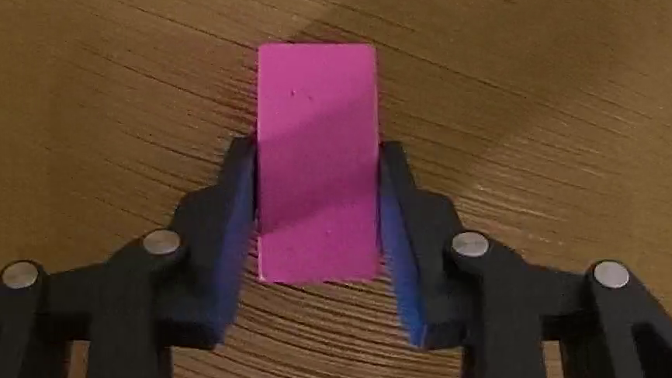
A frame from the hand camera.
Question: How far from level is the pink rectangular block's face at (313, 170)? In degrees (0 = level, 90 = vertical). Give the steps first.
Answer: Normal (right, down, forward): [0.09, 0.12, -0.99]
Up: [0.13, 0.07, -0.99]
Result: 4 degrees

